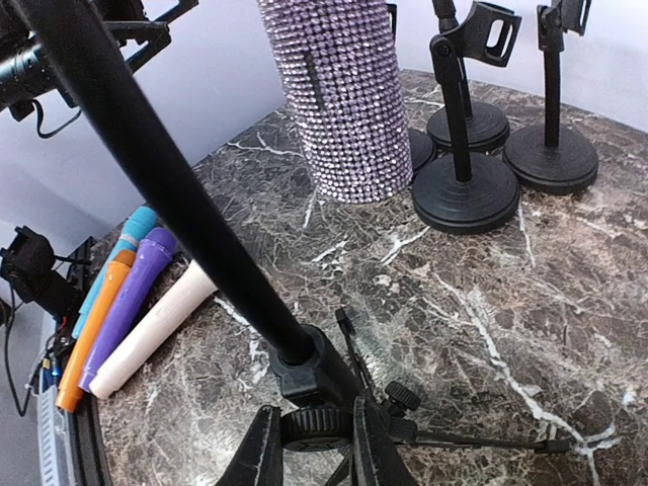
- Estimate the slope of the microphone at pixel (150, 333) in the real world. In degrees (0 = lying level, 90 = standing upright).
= 3 degrees
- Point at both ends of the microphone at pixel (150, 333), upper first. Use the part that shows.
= (207, 273) and (95, 395)
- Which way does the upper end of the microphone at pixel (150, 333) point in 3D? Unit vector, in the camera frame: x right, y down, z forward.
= x=0.65, y=-0.70, z=0.29
